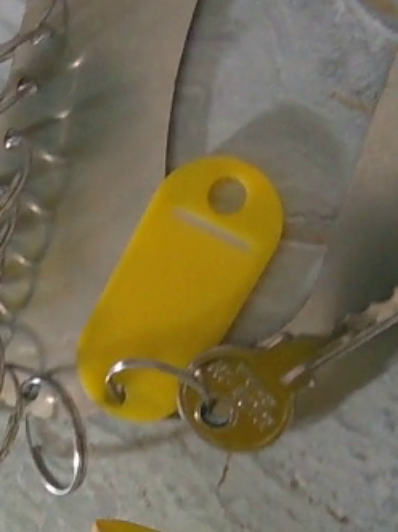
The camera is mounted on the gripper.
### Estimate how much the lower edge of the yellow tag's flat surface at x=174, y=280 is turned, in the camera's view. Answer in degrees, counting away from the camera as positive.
-1

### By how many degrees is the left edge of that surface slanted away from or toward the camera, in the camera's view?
12 deg away.

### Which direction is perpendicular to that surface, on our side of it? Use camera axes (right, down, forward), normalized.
x=-0.17, y=-0.04, z=-0.98

